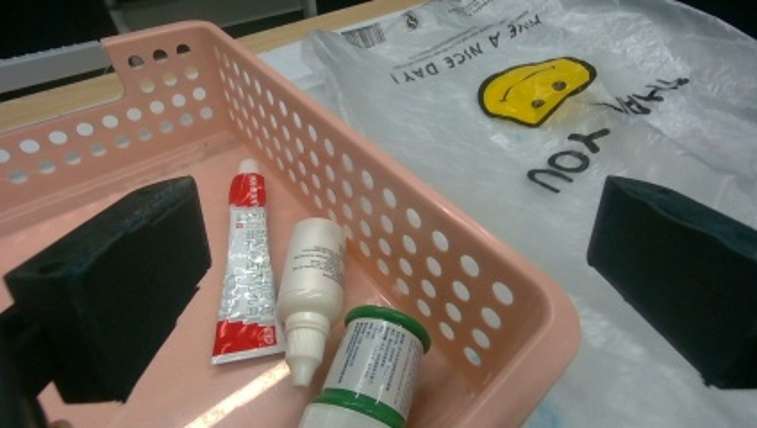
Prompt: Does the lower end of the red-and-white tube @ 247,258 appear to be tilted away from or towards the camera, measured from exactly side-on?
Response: towards

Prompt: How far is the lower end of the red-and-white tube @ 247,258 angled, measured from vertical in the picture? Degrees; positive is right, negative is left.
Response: 0

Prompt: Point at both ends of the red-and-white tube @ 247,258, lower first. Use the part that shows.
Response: 248,360 and 247,161

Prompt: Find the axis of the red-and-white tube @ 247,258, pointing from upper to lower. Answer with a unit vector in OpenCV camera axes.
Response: (0.20, 0.78, -0.59)

